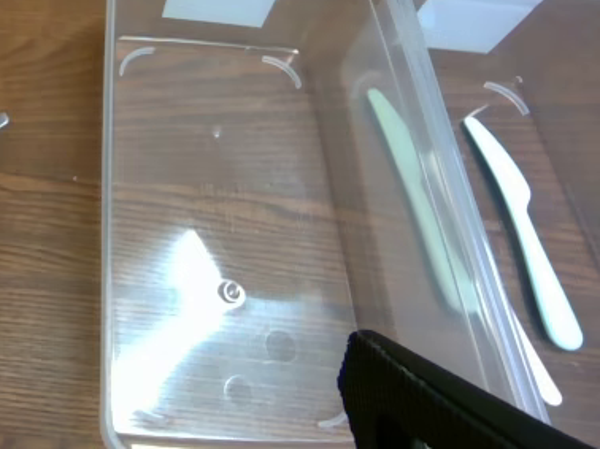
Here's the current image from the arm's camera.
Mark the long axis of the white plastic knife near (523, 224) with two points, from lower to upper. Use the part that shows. (571, 350) and (481, 112)
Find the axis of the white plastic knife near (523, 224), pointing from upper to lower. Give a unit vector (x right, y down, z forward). x=0.12, y=0.93, z=-0.36
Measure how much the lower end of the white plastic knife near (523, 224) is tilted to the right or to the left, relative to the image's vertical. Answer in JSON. {"direction": "right", "degrees": 21}
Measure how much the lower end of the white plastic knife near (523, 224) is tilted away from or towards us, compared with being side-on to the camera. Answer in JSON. {"direction": "towards", "degrees": 19}
